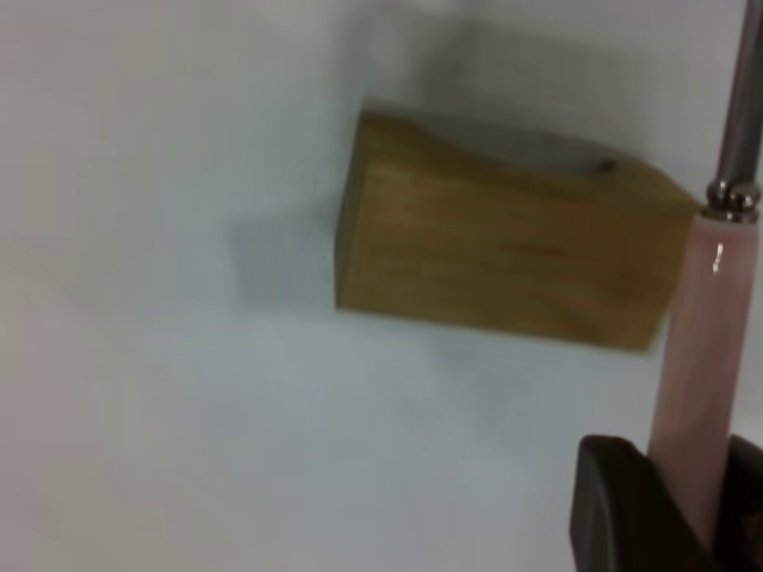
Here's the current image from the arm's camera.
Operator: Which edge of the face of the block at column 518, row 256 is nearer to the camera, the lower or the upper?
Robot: the upper edge
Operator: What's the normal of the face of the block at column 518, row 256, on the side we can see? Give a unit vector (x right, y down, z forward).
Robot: [0.03, 0.47, -0.88]
